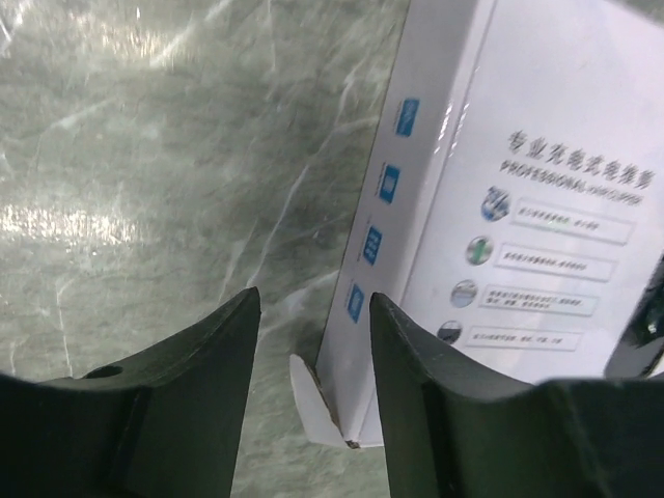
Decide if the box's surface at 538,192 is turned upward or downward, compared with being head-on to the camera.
downward
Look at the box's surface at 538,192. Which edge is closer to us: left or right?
the left edge
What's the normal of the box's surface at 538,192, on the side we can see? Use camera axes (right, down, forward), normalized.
(0.29, 0.33, -0.90)
